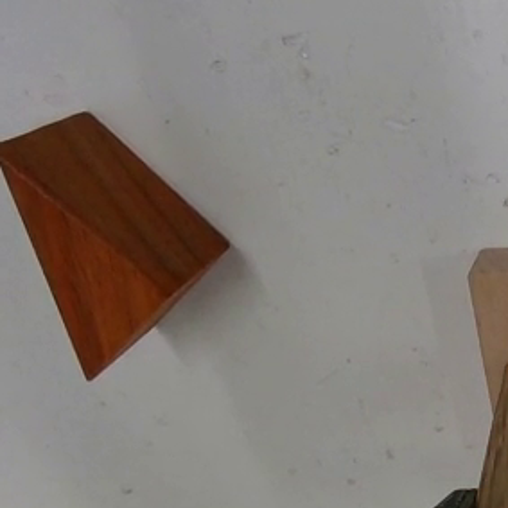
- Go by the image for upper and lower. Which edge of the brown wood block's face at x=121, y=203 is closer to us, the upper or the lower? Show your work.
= Normal (right, down, forward): (0.54, -0.55, -0.63)
Result: lower
